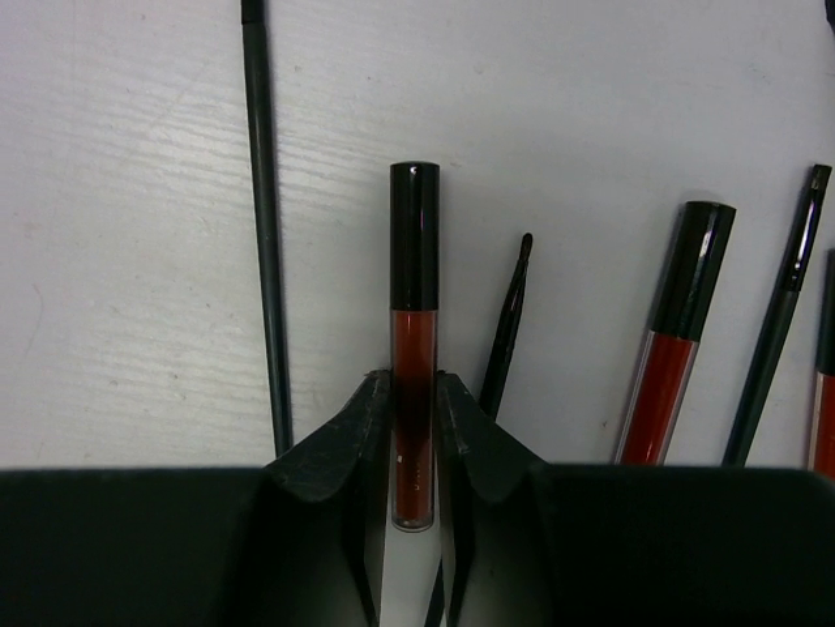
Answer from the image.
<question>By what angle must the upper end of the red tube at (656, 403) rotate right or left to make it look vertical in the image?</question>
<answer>Turn it 15 deg left.</answer>
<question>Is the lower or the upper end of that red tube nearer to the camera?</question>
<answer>Upper.</answer>
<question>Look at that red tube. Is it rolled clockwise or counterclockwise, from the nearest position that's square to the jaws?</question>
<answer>Clockwise.</answer>
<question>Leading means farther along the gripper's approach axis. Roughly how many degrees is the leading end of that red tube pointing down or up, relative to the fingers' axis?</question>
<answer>51 deg up.</answer>
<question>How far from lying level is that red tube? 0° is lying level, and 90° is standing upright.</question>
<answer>1 deg.</answer>
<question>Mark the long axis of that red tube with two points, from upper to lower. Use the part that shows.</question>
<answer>(674, 337) and (638, 469)</answer>
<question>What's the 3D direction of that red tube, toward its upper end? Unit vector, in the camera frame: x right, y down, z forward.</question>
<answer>(0.17, -0.97, -0.17)</answer>
